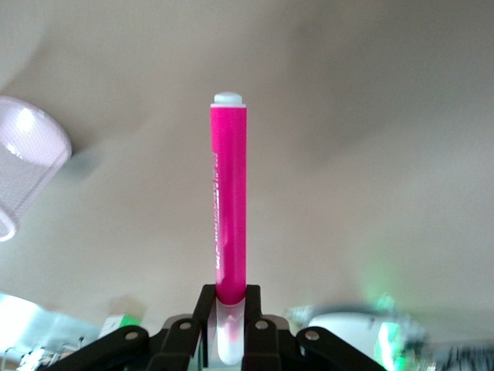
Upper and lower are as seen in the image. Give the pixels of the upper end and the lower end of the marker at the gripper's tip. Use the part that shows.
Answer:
column 228, row 93 and column 231, row 364
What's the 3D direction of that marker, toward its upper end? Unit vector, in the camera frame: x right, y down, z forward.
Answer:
(0.01, -0.93, -0.36)
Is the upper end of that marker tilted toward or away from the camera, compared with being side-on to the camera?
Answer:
toward
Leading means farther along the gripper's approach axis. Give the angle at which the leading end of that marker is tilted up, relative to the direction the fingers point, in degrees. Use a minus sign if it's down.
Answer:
-74
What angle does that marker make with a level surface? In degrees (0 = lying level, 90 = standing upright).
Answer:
27°
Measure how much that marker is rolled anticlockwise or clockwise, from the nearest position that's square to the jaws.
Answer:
clockwise by 2°
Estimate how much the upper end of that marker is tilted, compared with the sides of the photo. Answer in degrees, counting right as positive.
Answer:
0
